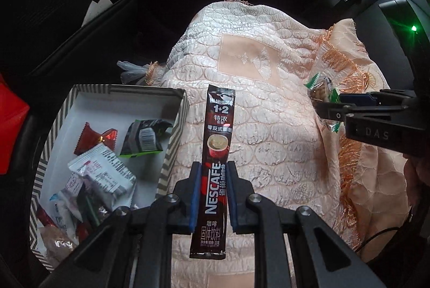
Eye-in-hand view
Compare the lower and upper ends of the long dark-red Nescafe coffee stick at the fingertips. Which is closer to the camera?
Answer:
lower
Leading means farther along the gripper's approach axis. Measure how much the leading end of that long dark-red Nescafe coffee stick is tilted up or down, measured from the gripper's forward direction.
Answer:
up by 49°
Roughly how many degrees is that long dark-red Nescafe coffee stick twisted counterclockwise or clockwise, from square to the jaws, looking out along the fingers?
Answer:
clockwise by 6°
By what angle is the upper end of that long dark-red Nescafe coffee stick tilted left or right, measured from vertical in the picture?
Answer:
right by 5°
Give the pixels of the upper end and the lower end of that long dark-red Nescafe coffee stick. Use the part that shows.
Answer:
(221, 86) and (207, 259)
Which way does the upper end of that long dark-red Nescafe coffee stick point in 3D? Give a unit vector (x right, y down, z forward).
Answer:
[0.08, -0.94, 0.32]
